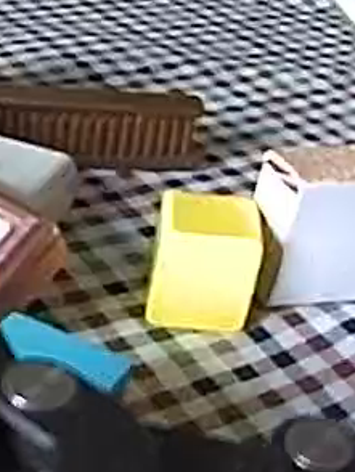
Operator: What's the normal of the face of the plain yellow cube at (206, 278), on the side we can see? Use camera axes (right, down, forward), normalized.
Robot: [0.07, 0.44, -0.89]
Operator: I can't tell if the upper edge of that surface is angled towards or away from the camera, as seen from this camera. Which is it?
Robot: Towards.
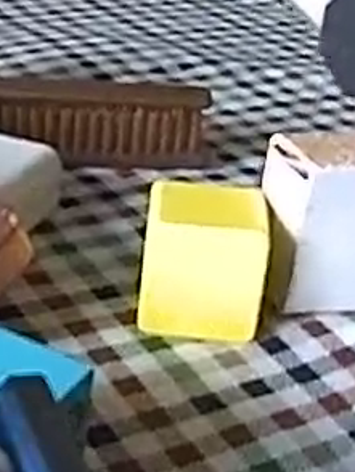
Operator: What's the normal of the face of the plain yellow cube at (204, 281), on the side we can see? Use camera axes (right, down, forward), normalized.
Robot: [0.02, 0.40, -0.91]
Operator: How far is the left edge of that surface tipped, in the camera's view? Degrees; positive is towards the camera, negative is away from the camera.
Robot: 3
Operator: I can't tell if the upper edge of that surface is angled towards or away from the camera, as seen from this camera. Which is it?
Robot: Towards.
